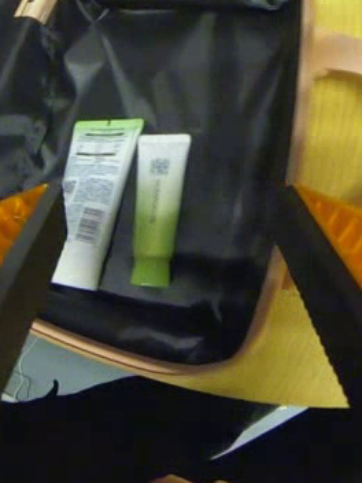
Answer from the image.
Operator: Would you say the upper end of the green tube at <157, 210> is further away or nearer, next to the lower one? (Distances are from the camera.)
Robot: Further away.
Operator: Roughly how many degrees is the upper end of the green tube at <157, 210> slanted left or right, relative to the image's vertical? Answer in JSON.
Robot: {"direction": "right", "degrees": 5}
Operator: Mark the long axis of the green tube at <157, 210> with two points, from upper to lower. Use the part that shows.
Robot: <163, 132> and <150, 287>
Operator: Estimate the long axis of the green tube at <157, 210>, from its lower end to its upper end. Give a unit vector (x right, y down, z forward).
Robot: [0.05, -0.99, 0.14]
